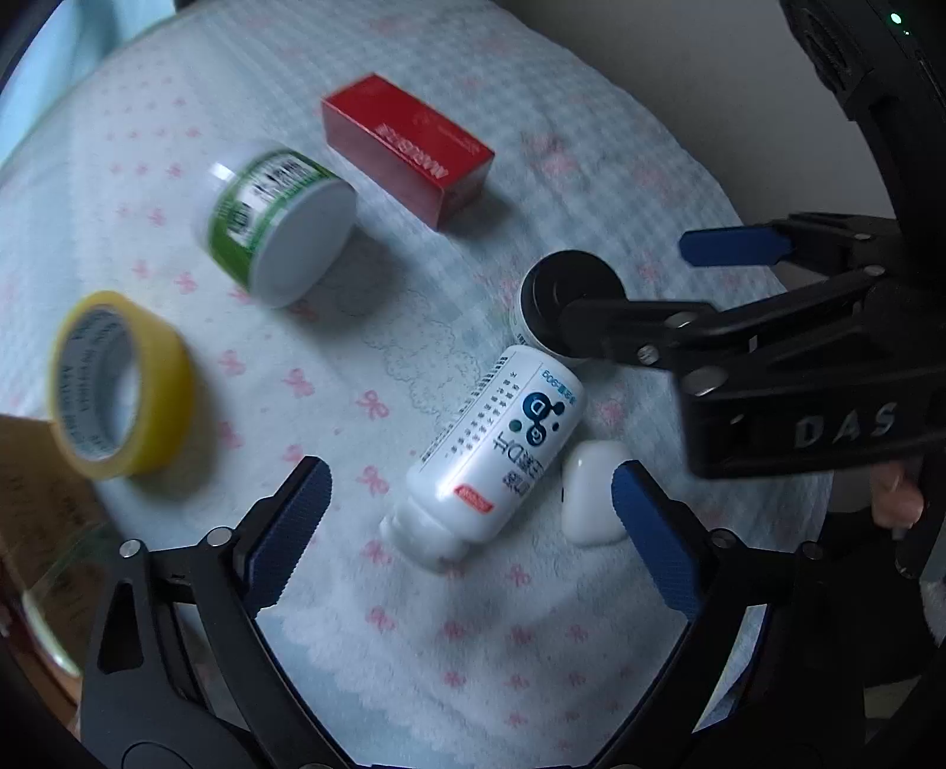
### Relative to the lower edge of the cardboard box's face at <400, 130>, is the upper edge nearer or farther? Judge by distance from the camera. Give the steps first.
Normal (right, down, forward): [0.19, -0.10, -0.98]
Result: Farther.

